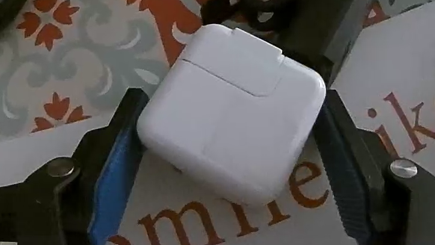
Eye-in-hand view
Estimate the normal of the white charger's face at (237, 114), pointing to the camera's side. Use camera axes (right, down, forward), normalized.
x=0.00, y=-0.22, z=-0.98

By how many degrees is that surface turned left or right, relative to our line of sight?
Right by 3 deg.

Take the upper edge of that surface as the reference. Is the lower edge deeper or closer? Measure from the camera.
Closer.

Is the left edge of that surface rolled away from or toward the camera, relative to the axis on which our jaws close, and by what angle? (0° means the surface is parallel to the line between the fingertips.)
Toward the camera by 1 deg.

